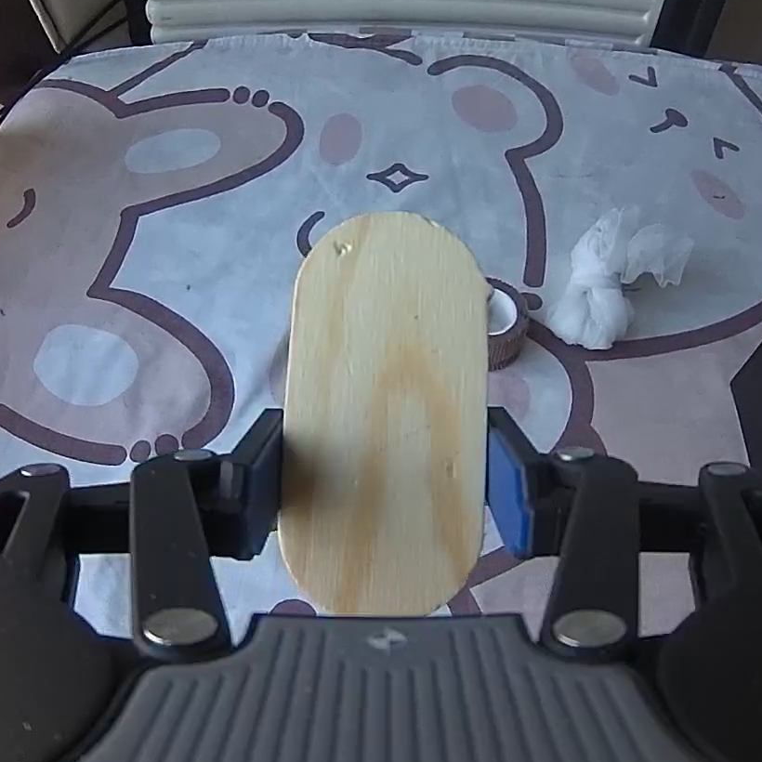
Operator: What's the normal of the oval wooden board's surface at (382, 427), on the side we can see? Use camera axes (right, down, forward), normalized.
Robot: x=-0.01, y=-0.11, z=-0.99
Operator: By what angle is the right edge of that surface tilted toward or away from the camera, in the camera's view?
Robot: 0 degrees
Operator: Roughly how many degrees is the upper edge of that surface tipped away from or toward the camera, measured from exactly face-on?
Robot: away from the camera by 2 degrees
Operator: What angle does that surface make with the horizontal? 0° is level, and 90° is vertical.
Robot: 22 degrees
